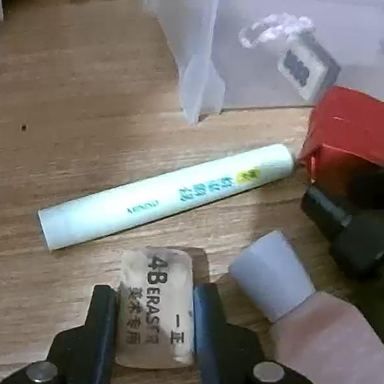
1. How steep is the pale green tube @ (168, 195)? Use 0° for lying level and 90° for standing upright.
0°
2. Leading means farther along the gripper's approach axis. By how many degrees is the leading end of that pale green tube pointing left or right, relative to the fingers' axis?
70° right
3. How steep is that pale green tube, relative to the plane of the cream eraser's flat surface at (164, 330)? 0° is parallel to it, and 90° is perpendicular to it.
1°
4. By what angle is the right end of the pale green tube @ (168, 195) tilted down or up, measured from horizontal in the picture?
18° up
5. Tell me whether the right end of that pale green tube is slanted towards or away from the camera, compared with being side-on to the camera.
away
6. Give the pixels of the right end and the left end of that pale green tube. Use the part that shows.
(293, 154) and (42, 235)
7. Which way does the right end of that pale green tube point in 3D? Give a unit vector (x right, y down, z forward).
x=0.89, y=-0.29, z=0.36
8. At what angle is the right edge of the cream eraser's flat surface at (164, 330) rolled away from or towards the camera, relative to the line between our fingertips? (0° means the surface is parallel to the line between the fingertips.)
0°
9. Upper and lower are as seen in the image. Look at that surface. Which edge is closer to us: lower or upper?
lower
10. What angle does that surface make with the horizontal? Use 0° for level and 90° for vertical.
2°
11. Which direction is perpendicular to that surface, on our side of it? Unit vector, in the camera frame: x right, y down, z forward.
x=0.09, y=-0.61, z=-0.79
